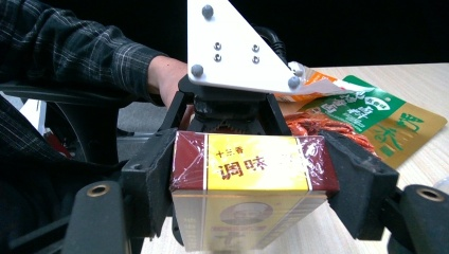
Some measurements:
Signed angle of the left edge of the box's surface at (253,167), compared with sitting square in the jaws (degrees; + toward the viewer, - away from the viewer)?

6

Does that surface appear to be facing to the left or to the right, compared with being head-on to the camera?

right

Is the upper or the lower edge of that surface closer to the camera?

lower

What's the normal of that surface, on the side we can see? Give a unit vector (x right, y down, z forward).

[0.11, -0.58, -0.81]

